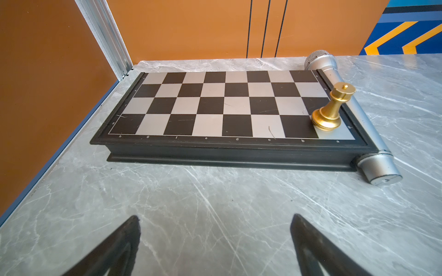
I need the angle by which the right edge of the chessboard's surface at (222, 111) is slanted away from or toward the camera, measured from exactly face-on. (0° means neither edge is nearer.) 3° toward
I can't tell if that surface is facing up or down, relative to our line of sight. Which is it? up
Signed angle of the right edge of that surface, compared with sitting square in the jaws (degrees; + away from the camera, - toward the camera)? -4
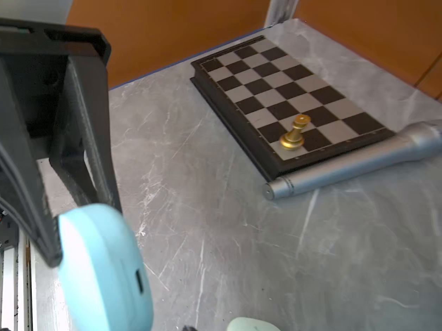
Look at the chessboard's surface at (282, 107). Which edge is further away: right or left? right
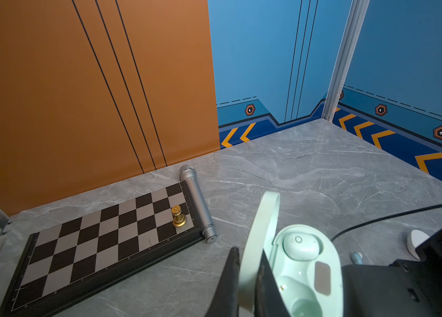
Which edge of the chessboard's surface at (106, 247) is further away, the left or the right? left
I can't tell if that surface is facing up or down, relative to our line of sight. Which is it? up
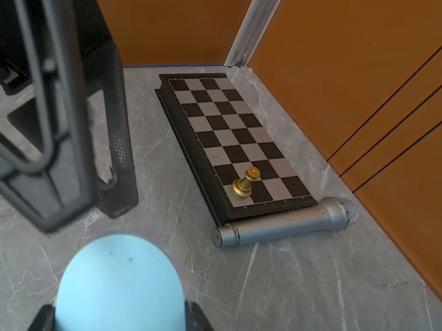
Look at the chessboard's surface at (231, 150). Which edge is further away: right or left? right
